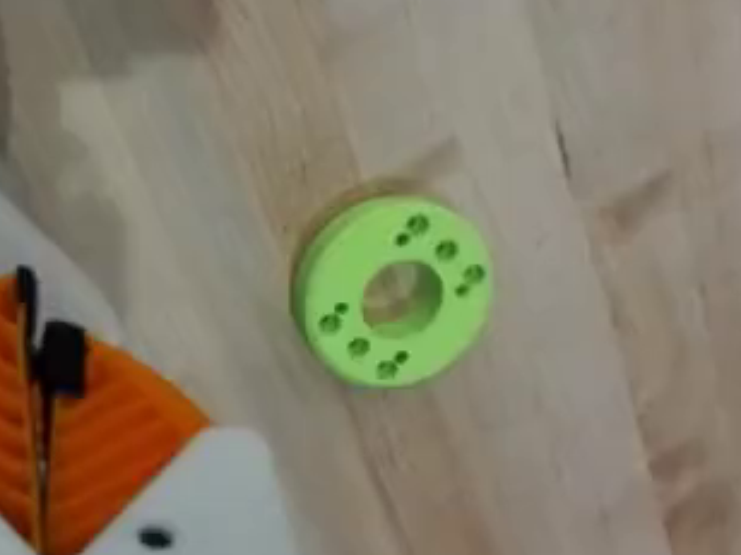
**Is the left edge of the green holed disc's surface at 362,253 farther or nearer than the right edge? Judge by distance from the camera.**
nearer

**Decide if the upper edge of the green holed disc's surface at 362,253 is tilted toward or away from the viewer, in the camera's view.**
toward

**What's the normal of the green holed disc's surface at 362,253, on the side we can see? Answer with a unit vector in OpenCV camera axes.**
x=0.43, y=0.29, z=-0.86

